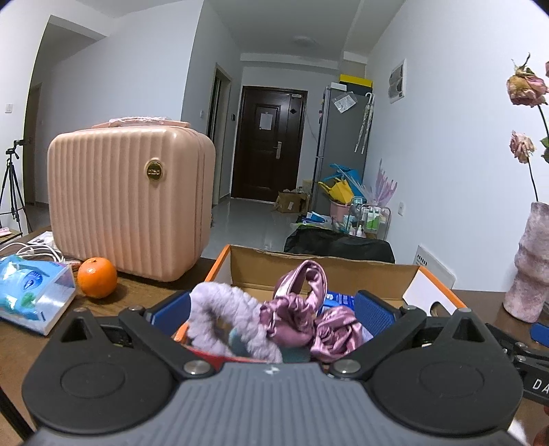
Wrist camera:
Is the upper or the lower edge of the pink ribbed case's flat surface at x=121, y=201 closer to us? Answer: The upper edge.
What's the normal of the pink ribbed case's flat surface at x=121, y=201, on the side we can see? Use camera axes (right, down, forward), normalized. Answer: (-0.05, 0.27, -0.96)
